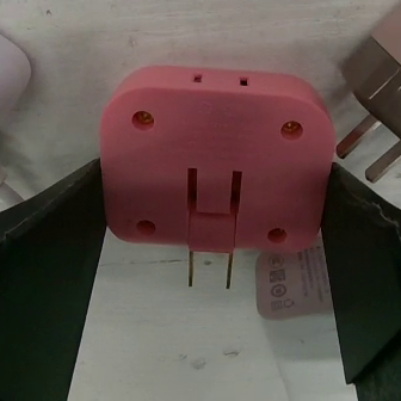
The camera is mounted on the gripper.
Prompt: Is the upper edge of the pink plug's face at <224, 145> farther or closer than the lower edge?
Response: closer

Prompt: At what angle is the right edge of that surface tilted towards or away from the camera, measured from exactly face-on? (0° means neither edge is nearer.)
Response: towards the camera by 2 deg

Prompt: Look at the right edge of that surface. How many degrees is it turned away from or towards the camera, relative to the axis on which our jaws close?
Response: towards the camera by 1 deg

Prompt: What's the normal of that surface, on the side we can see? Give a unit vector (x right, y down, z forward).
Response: (-0.08, 0.58, -0.81)

